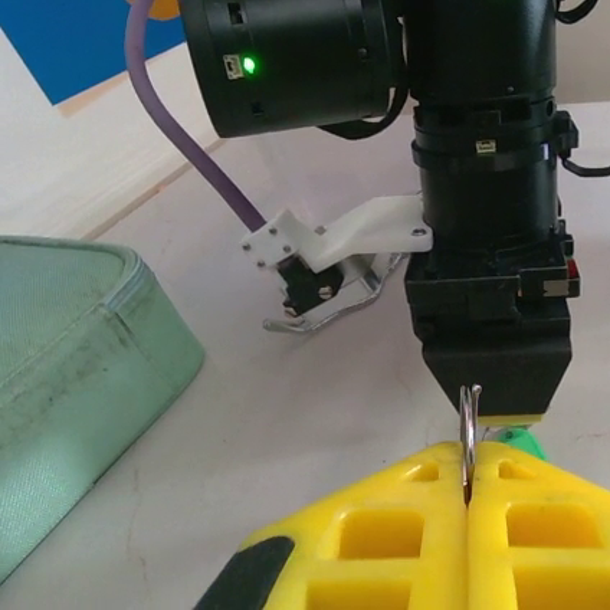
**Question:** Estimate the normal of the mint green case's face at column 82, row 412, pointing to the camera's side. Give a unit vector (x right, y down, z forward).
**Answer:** x=0.76, y=0.09, z=-0.65

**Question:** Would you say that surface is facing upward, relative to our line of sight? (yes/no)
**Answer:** no

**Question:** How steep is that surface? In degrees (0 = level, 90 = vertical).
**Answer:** 89°

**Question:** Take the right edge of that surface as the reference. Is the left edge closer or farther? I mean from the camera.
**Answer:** closer

